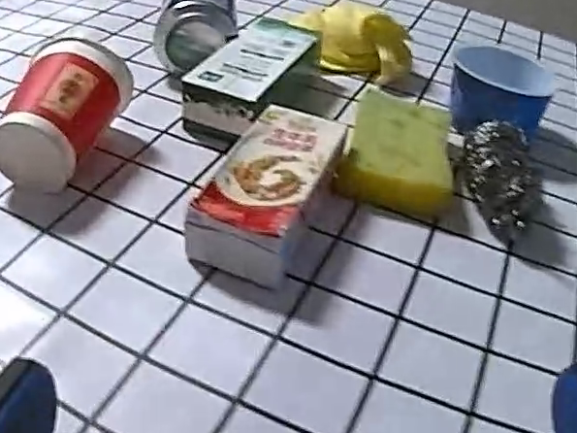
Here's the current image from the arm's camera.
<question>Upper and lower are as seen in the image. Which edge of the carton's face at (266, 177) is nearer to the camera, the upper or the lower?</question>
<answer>lower</answer>
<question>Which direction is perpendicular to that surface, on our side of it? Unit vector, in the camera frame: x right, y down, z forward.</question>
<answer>[0.00, -0.78, -0.63]</answer>
